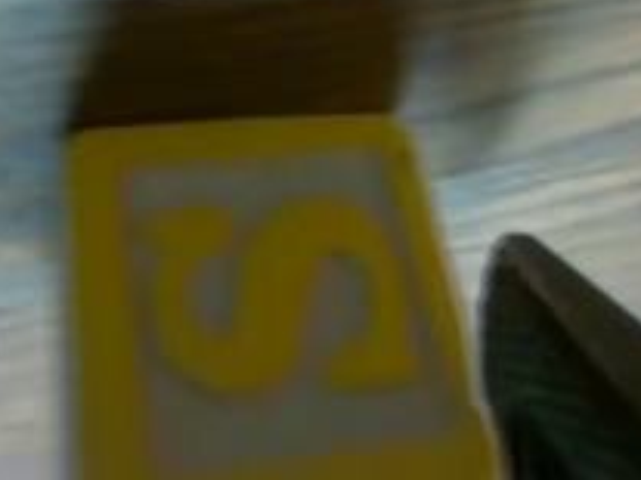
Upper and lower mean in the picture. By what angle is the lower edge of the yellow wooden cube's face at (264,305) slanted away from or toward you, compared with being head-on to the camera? 10 degrees toward
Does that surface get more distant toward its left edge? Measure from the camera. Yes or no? No
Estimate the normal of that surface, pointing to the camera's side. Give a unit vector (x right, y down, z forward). (0.19, -0.24, -0.95)
